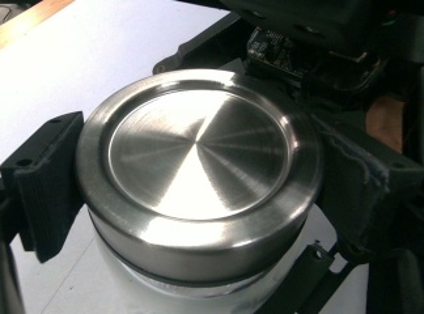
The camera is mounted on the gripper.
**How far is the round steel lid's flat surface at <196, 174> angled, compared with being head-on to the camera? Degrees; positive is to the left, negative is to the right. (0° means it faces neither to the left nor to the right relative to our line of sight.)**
-1

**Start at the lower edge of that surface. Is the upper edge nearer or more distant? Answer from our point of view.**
More distant

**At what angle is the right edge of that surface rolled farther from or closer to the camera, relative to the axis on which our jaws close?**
2 degrees closer

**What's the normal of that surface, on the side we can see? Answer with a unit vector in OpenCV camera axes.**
[0.06, -0.59, -0.80]

